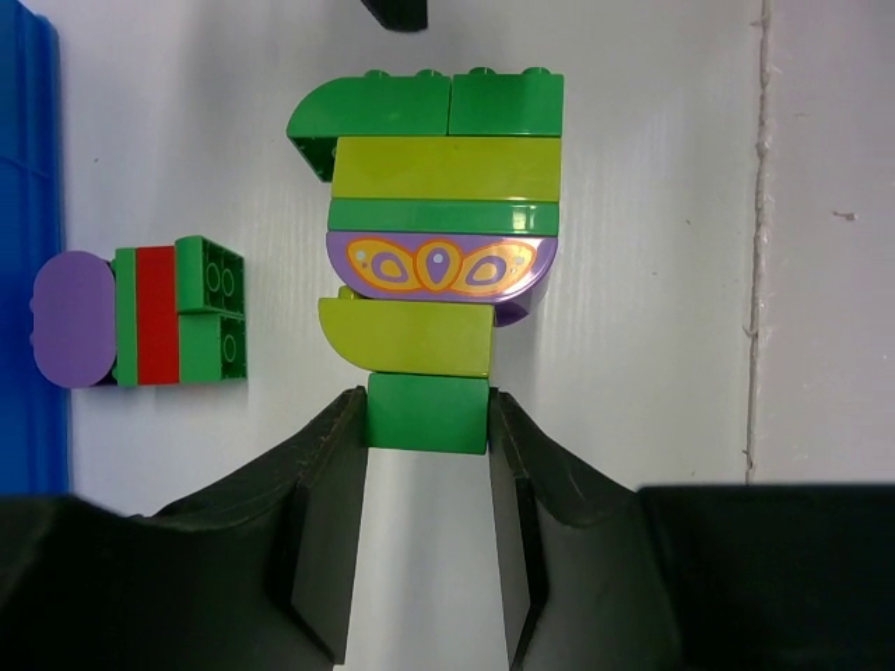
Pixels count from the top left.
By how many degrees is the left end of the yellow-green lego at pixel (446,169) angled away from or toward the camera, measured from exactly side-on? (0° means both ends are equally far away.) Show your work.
Ends: left (331,166); right (561,173)
Axis, right to left (right, down, forward): x=-0.99, y=-0.06, z=0.11
Result: 8° away from the camera
